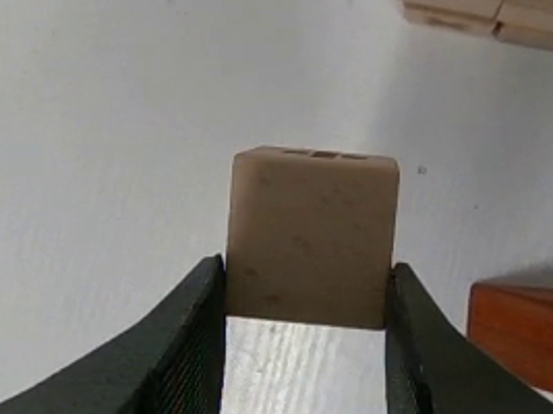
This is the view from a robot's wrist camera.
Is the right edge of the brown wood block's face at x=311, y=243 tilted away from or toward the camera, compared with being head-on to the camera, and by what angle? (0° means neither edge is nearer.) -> toward the camera by 3 degrees
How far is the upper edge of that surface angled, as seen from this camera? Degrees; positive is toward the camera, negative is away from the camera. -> 5
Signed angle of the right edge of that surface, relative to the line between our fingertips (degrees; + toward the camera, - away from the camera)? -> 1
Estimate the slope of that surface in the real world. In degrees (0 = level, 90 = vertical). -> 5 degrees
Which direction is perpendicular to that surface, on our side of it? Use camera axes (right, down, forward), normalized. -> (-0.09, 0.05, -0.99)
